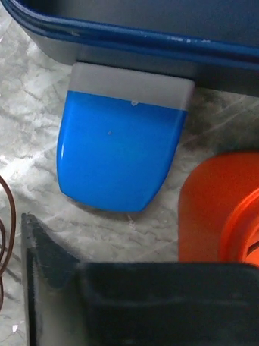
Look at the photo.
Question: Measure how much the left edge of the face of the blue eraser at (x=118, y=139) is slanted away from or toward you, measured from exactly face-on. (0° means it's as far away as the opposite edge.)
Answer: 1° toward me

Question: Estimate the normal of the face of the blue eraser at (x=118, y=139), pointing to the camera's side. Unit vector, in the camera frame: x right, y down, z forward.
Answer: x=0.05, y=0.19, z=-0.98

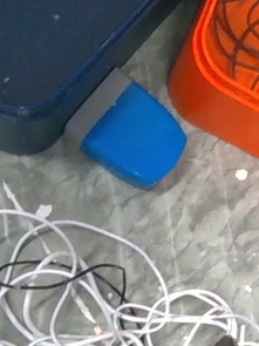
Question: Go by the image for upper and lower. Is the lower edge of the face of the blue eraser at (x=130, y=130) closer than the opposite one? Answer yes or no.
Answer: Yes

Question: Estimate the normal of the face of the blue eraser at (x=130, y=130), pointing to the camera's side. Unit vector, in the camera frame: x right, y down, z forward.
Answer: x=0.19, y=-0.20, z=-0.96

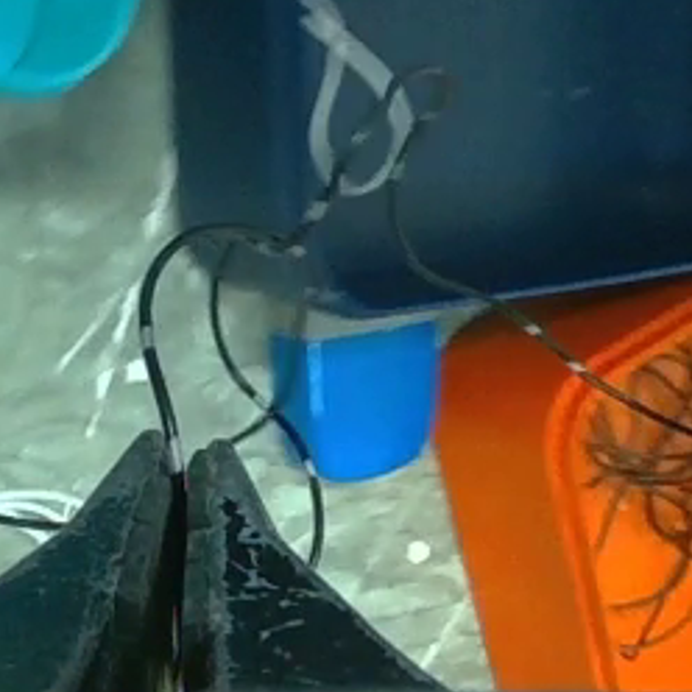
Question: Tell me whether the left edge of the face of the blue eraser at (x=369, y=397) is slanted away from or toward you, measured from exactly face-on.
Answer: Toward me

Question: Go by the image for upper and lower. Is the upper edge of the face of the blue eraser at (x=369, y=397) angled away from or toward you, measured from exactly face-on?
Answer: Toward me

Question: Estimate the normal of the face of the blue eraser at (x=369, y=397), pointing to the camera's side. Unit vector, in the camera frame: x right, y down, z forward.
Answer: x=0.56, y=0.22, z=-0.80

